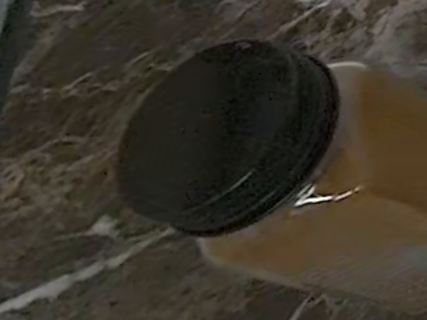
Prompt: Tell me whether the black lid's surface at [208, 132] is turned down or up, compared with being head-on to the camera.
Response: up

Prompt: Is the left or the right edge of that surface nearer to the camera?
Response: right

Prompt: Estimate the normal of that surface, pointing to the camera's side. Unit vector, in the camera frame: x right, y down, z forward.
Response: x=-0.61, y=-0.30, z=-0.73

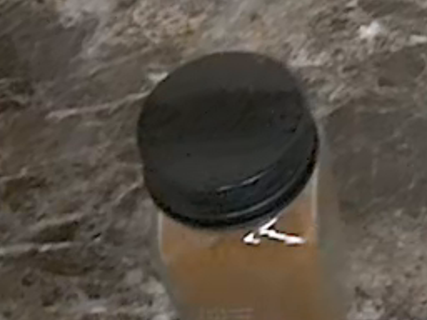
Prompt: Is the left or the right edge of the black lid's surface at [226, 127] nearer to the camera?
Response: right

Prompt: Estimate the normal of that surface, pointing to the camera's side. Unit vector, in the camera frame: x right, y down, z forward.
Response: x=-0.17, y=-0.61, z=-0.78

